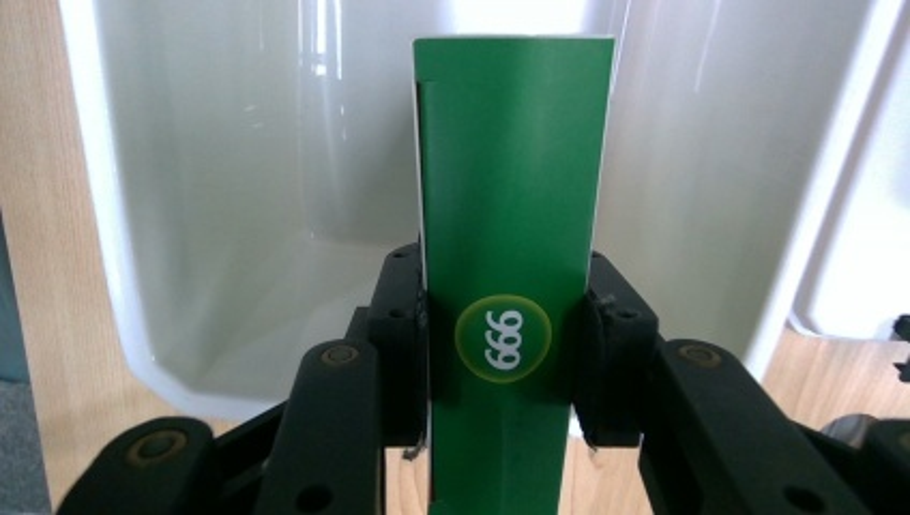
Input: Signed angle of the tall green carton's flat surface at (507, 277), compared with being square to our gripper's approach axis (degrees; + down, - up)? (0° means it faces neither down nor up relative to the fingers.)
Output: -1
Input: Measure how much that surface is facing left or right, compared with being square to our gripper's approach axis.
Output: right by 1°
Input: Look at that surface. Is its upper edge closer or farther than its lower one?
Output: closer
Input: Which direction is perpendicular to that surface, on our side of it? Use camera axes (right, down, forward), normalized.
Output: x=0.02, y=0.29, z=-0.96
